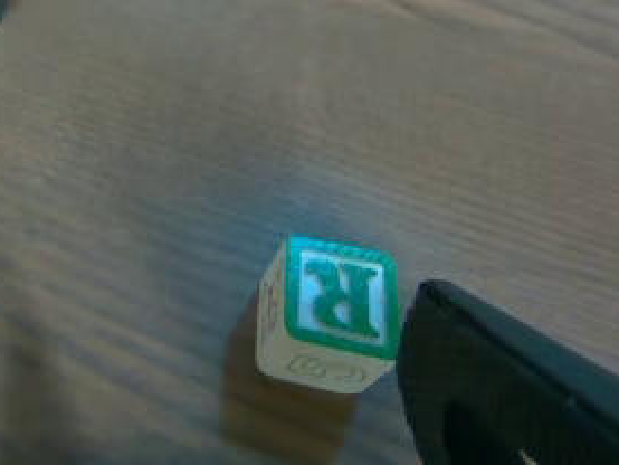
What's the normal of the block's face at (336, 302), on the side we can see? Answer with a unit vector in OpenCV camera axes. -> (0.27, -0.43, -0.86)
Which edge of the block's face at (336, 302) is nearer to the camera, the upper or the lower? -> Lower.
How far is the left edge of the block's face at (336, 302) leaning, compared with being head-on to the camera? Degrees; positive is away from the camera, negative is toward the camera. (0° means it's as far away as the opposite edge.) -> -19
